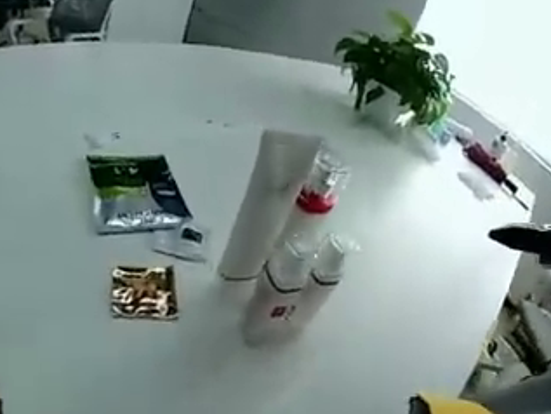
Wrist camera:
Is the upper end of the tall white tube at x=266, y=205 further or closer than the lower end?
closer
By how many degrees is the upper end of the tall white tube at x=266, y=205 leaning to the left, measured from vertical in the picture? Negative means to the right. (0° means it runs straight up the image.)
-23
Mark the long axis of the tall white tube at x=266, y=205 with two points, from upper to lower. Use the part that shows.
x=297, y=128 and x=234, y=282
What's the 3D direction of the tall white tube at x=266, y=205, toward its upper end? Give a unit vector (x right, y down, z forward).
[0.35, -0.80, -0.48]
